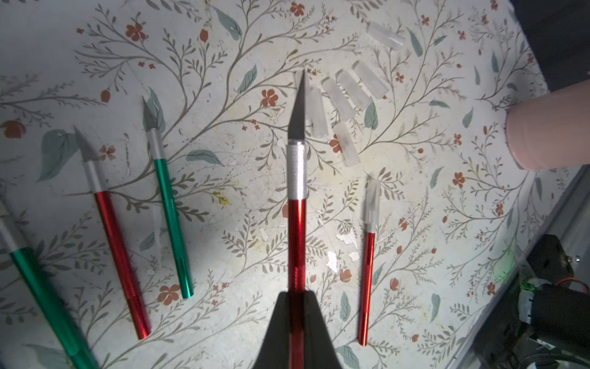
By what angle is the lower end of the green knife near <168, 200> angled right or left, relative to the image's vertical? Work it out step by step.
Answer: Ends: lower <189, 297>; upper <146, 99>
Result: Right by 12°.
